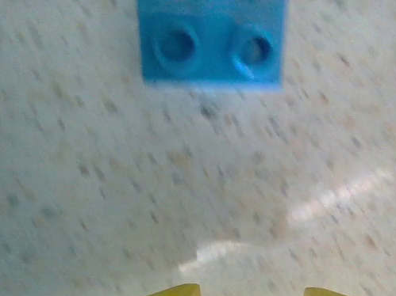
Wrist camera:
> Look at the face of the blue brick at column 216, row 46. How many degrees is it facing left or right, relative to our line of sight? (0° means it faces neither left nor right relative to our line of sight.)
4 deg right.
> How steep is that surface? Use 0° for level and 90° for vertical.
8 deg.
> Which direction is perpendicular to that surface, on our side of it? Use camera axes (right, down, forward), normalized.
(0.01, 0.34, -0.94)
